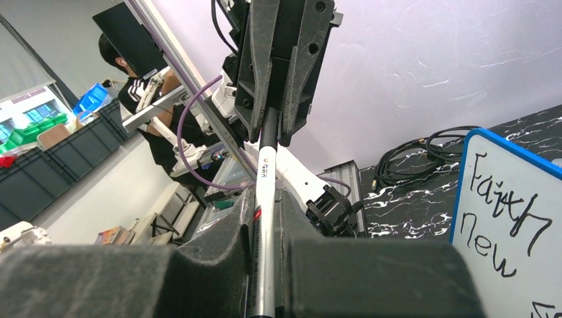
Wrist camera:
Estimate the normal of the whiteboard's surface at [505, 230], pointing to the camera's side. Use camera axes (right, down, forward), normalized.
x=-0.99, y=0.16, z=0.04
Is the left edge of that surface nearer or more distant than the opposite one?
more distant
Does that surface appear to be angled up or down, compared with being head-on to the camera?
down
